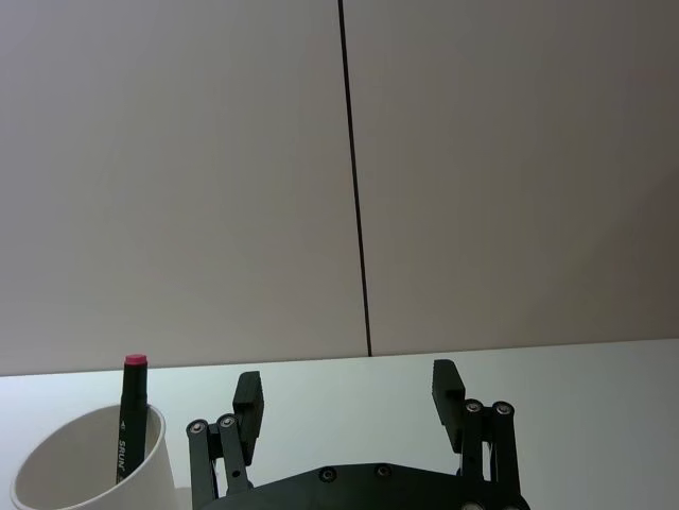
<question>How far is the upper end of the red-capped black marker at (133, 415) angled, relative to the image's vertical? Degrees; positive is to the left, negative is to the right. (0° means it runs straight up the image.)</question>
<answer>-3</answer>
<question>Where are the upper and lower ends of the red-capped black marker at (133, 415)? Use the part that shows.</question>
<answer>(136, 354) and (129, 481)</answer>
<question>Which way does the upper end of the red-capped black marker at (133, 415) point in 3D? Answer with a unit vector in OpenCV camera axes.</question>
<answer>[0.03, -1.00, 0.05]</answer>
